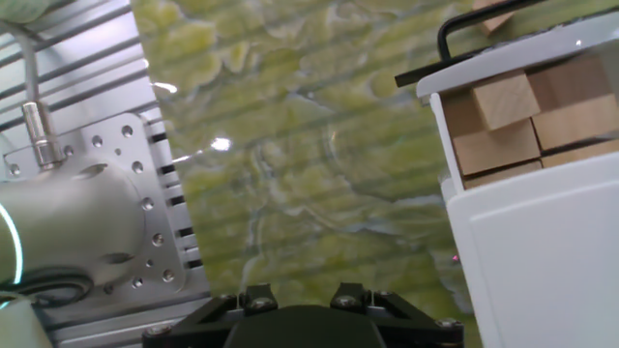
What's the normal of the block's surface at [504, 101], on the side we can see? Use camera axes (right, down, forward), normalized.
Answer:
[-0.28, 0.09, -0.96]
